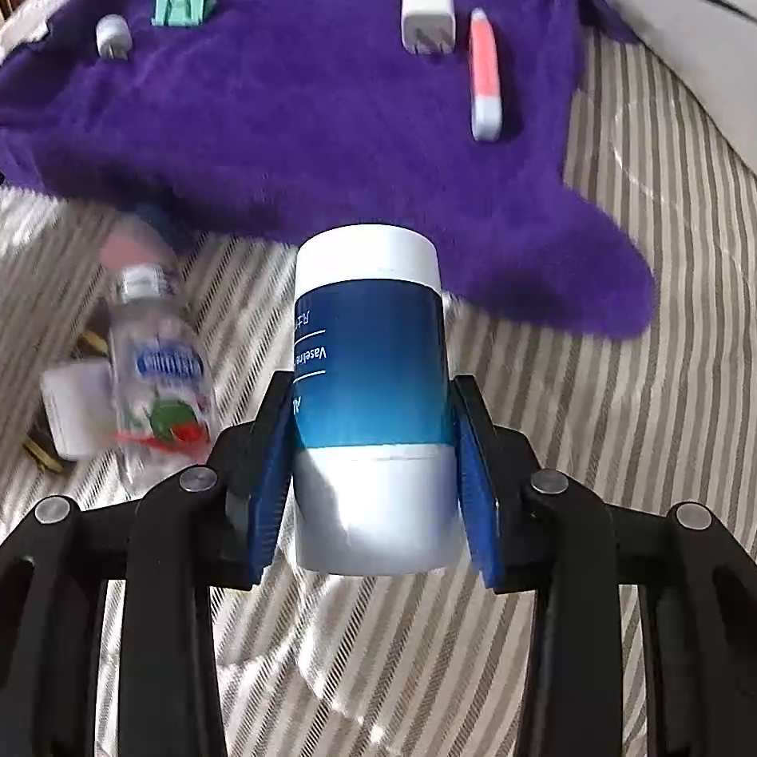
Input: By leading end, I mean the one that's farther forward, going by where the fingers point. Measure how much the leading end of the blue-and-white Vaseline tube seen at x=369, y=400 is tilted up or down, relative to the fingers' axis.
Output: Up by 51 degrees.
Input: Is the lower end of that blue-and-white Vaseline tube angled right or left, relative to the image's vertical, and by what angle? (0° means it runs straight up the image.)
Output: Right by 1 degree.
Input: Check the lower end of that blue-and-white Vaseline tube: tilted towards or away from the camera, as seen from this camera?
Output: Towards.
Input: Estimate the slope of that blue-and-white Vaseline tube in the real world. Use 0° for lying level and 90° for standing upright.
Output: 3 degrees.
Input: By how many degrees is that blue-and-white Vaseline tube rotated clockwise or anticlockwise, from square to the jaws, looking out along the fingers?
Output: Anticlockwise by 2 degrees.
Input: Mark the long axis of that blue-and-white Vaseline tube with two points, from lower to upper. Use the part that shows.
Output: x=373, y=574 and x=366, y=224
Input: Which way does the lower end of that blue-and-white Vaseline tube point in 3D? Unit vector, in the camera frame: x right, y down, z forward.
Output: [0.03, 0.98, -0.19]
